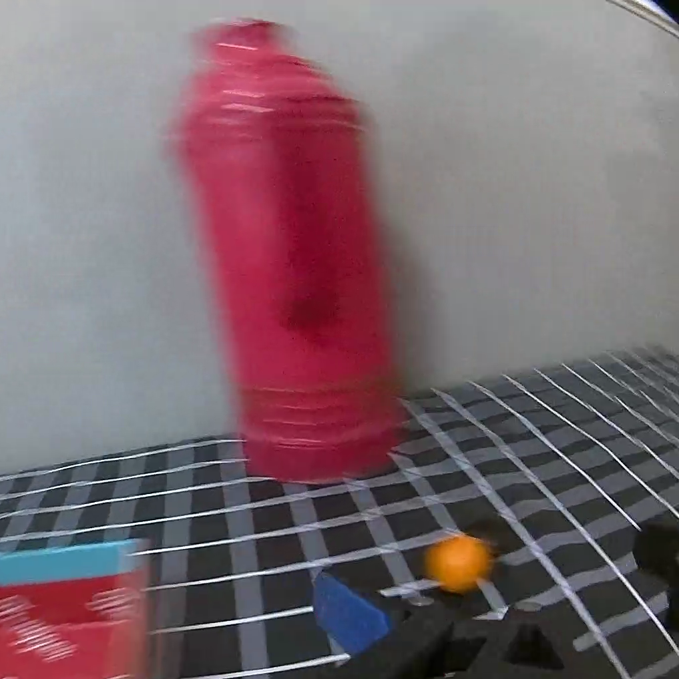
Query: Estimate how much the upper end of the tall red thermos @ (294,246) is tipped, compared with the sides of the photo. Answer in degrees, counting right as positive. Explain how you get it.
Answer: Ends: upper (232,21); lower (329,482)
Result: -12
